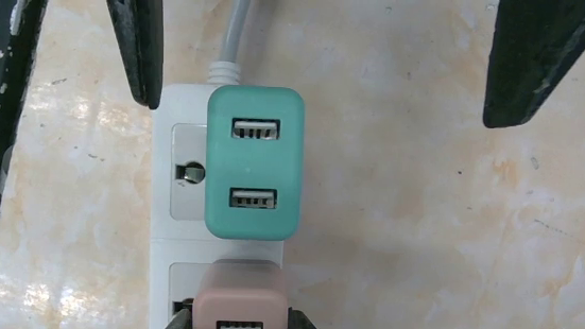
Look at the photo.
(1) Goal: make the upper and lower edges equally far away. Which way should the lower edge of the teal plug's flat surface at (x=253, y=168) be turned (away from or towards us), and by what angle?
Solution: turn it away from us by 4 degrees
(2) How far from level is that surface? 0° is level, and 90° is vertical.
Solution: 5 degrees
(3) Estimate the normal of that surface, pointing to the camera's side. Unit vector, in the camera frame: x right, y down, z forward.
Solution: x=0.10, y=-0.08, z=-0.99
